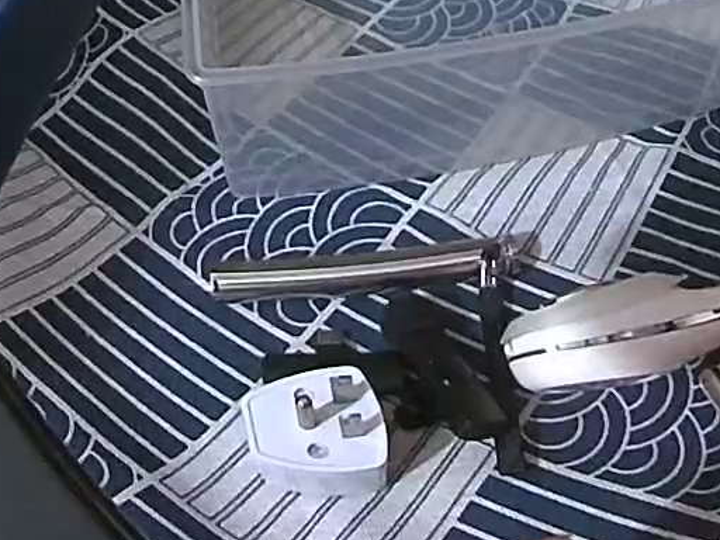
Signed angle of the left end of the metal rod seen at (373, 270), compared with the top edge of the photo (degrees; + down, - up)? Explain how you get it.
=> Ends: left (206, 281); right (538, 244)
Result: 6
